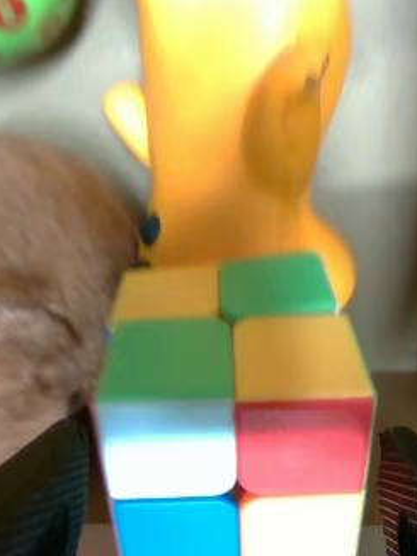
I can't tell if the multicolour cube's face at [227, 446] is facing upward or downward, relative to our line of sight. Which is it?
downward
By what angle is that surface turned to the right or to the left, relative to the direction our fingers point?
0°
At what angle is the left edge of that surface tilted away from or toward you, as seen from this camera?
1° away from me
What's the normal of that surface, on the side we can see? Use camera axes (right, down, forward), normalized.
(-0.05, 0.38, -0.92)
